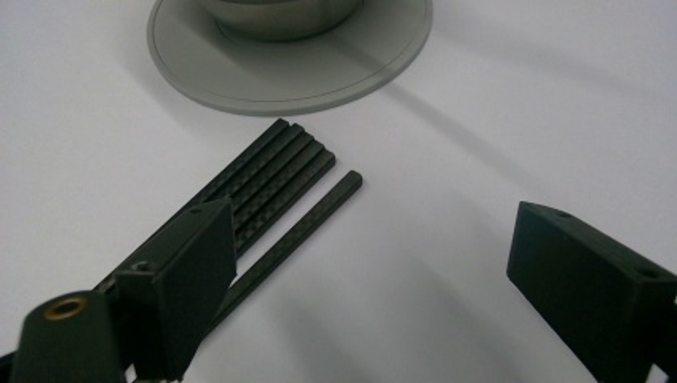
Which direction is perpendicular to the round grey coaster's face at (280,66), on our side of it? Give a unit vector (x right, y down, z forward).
(-0.04, -0.47, -0.88)
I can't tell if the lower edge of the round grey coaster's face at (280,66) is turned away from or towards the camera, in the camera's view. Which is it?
towards
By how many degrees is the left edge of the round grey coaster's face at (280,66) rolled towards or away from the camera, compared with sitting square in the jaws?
3° away
